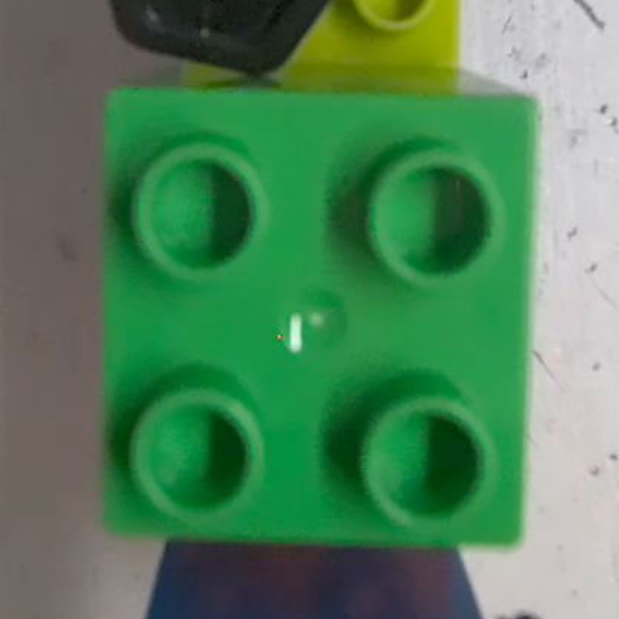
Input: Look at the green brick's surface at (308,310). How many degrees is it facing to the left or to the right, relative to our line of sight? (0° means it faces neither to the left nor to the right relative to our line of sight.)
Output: 2 deg to the left
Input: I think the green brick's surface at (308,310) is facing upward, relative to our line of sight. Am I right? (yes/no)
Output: no
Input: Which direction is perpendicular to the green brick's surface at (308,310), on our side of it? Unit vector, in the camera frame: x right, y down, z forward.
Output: [-0.04, 0.24, -0.97]
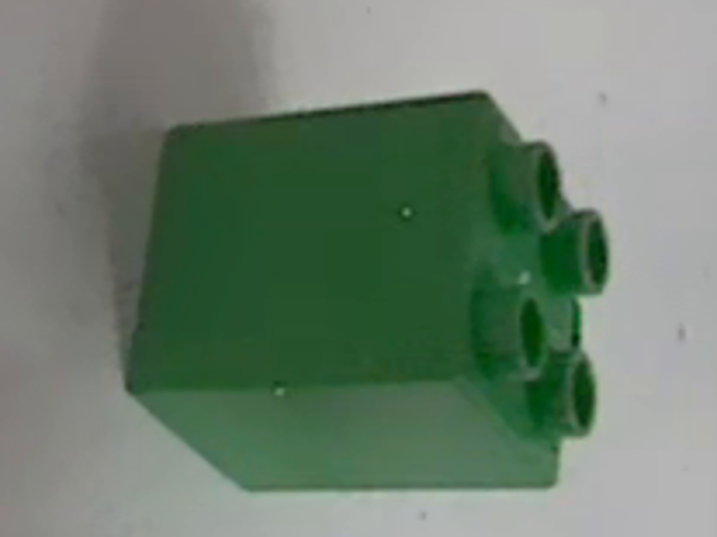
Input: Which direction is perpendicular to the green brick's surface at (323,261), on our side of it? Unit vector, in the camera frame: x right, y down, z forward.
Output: [-0.38, -0.40, -0.84]
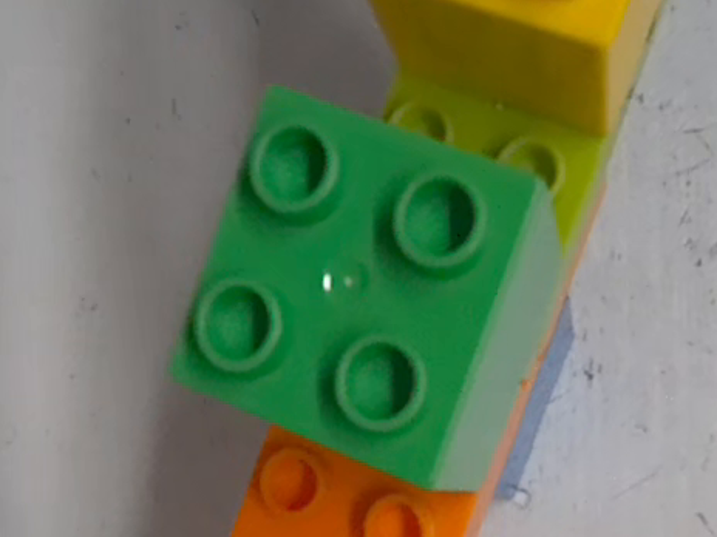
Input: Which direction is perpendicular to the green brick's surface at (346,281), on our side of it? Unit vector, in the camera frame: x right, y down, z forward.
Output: [-0.19, -0.18, -0.97]
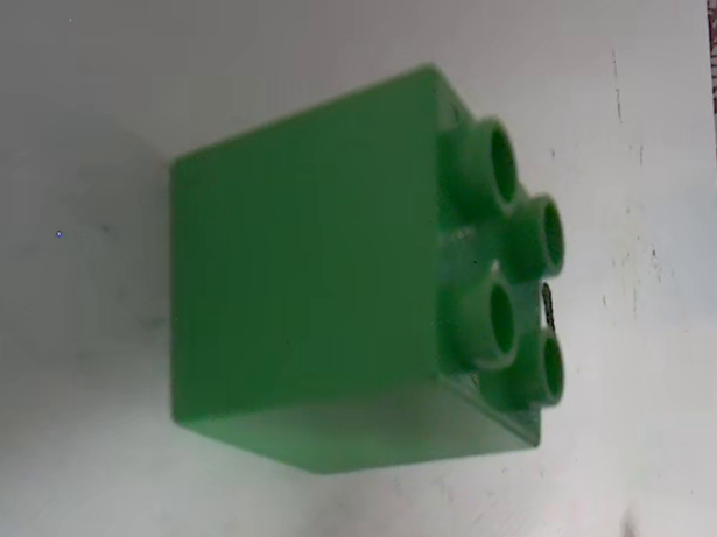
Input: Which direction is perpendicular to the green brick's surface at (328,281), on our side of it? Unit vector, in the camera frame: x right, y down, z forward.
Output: [-0.52, -0.37, -0.77]
